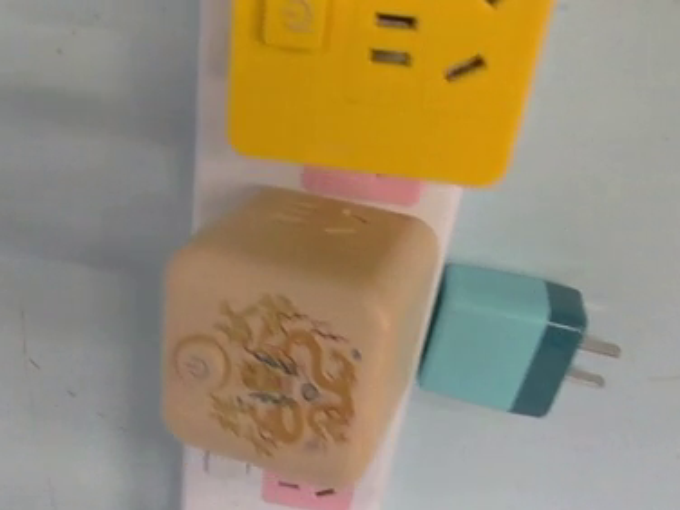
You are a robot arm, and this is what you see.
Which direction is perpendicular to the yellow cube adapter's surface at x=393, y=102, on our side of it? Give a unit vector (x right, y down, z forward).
[-0.08, 0.43, -0.90]
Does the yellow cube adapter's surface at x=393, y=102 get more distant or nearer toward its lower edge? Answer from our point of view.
More distant.
